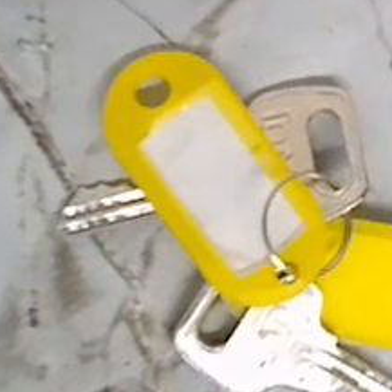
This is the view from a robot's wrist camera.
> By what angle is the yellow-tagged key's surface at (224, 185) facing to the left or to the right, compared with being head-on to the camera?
to the left by 8°
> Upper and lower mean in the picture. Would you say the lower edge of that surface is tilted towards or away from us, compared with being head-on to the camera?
towards us
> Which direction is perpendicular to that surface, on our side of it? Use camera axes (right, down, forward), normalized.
(-0.16, -0.21, -0.96)
